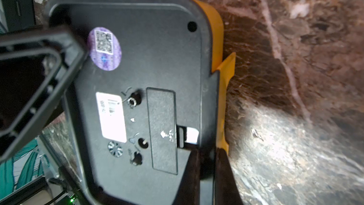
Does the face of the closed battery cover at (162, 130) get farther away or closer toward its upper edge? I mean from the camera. closer
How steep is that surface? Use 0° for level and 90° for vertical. 16°
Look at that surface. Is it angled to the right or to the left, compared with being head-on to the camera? left
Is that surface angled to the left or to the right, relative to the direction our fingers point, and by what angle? left by 15°
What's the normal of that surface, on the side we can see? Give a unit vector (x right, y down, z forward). [-0.38, 0.42, -0.82]
